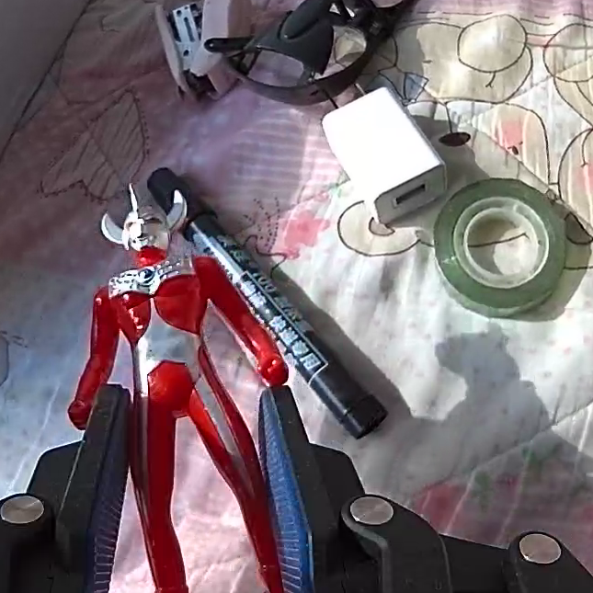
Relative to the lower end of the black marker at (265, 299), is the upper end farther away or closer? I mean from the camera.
Farther away
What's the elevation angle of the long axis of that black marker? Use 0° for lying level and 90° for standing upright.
1 degree
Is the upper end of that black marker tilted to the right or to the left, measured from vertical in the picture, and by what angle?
To the left by 38 degrees
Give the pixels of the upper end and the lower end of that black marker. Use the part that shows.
(158, 167) and (369, 432)
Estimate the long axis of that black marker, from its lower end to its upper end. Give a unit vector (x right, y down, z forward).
x=-0.58, y=-0.69, z=0.43
